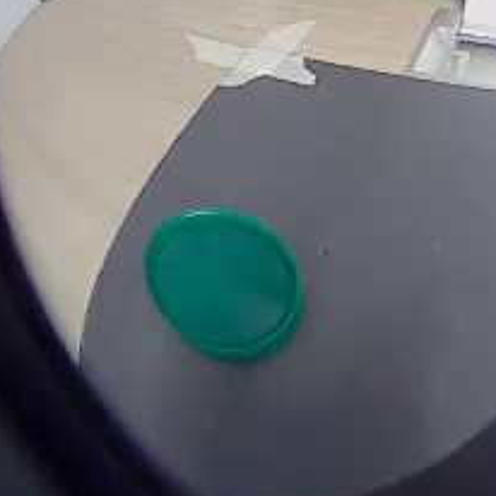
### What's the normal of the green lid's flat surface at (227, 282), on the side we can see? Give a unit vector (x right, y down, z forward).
x=-0.18, y=-0.70, z=-0.69

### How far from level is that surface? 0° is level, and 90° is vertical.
1°.

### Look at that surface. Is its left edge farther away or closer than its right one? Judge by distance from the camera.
Farther away.

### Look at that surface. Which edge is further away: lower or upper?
Upper.

